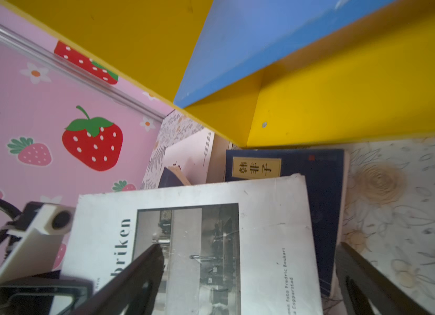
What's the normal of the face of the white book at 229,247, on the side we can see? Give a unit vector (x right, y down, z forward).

x=-0.37, y=-0.22, z=-0.90

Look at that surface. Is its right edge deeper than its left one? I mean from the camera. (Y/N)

N

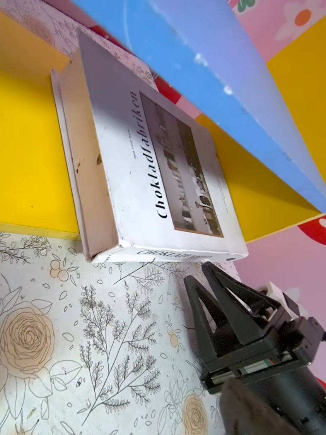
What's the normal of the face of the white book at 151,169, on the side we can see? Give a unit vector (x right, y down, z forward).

x=0.79, y=-0.37, z=-0.49

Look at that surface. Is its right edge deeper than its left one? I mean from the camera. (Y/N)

Y

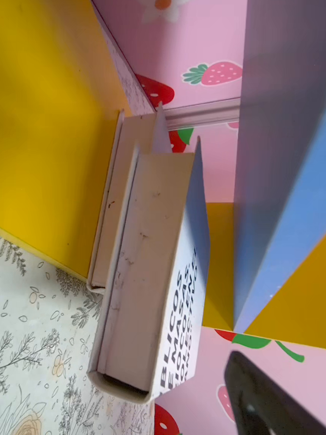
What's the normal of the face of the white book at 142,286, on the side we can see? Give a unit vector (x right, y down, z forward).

x=-0.16, y=-0.40, z=-0.90

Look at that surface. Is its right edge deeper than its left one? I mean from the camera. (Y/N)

N

